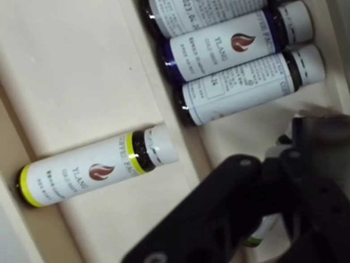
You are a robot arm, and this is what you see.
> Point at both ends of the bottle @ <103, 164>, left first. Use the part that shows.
<18, 193> and <171, 141>
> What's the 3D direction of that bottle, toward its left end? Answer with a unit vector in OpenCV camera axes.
x=-0.92, y=0.32, z=0.21
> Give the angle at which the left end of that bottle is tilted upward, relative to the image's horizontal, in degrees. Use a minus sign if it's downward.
-19
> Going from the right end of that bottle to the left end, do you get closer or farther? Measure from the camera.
Farther.
